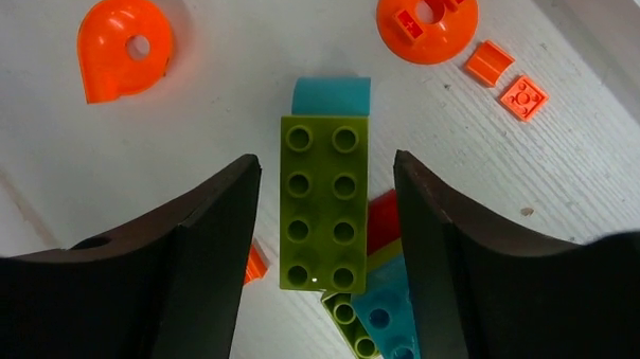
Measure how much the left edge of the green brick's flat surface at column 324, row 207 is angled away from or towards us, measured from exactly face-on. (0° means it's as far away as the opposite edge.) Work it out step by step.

Normal (right, down, forward): x=-0.13, y=0.17, z=-0.98
Result: 7 deg away from us

